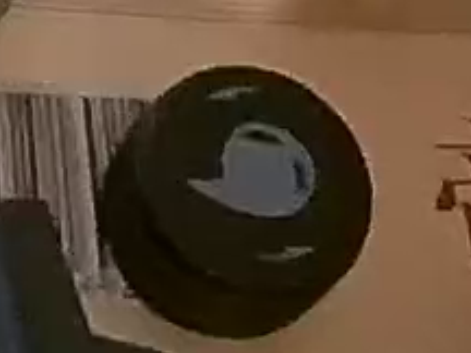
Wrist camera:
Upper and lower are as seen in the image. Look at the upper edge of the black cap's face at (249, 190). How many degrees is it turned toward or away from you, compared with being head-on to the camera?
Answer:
24° away.
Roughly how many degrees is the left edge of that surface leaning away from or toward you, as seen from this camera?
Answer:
25° toward.
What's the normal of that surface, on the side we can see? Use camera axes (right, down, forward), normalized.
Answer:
[0.39, -0.38, -0.84]
